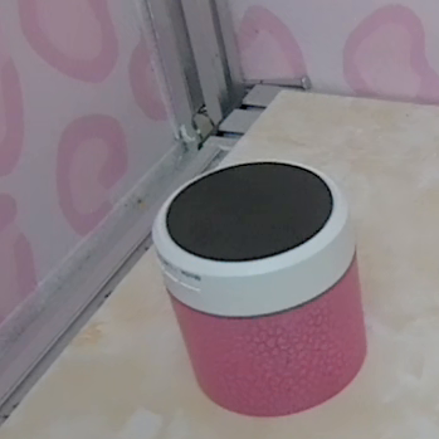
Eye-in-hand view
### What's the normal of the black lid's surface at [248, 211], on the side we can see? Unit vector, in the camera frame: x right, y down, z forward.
(-0.20, -0.80, -0.56)

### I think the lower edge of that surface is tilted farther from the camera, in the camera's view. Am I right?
no

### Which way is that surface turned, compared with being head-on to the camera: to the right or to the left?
to the left

